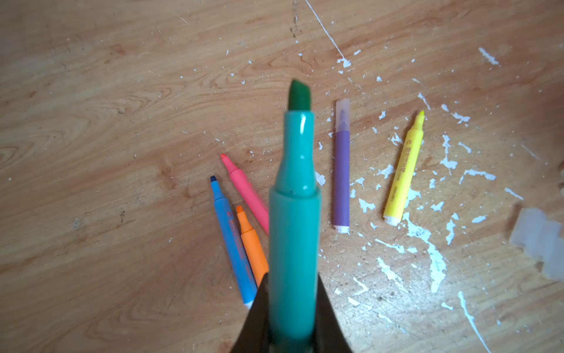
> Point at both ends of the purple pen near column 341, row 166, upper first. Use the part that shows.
column 343, row 98 and column 340, row 233
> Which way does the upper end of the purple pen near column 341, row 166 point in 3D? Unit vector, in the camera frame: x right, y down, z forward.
x=0.09, y=-0.98, z=0.19
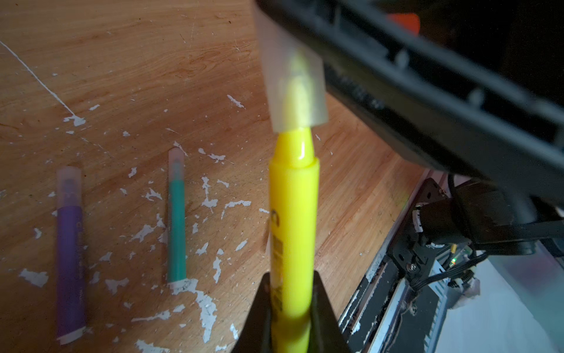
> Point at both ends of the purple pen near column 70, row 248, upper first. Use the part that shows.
column 68, row 166 and column 71, row 341
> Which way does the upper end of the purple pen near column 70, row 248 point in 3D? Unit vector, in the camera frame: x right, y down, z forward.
x=-0.31, y=-0.92, z=0.24
